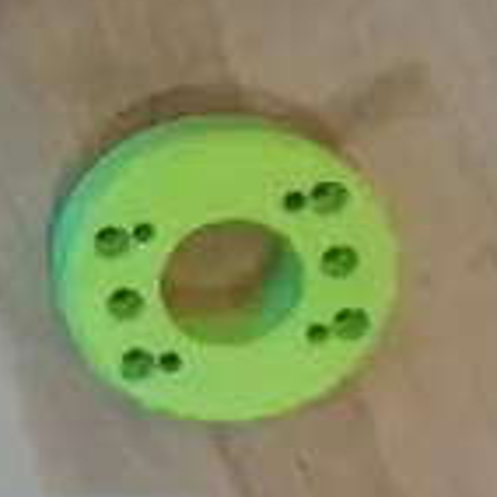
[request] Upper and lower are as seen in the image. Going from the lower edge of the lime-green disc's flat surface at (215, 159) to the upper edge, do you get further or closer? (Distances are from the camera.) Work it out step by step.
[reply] Normal (right, down, forward): (0.32, 0.38, -0.86)
Result: closer
